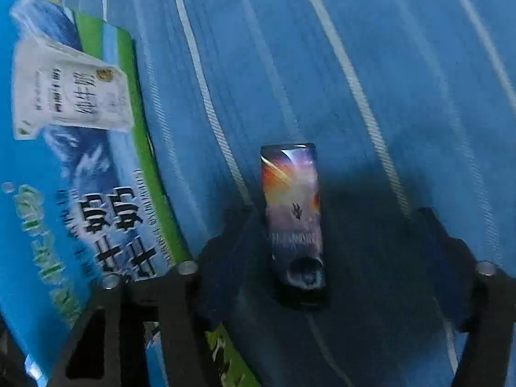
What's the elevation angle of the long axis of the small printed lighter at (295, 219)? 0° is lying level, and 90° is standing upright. 0 degrees
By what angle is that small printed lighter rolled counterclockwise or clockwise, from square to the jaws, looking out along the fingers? 3 degrees CCW
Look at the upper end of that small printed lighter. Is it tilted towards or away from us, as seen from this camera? towards
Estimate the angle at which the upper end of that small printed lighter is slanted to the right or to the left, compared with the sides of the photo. 5 degrees left
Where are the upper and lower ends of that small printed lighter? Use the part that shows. (289, 143) and (303, 294)
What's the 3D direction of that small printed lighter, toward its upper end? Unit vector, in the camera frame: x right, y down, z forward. (-0.08, -0.98, -0.20)
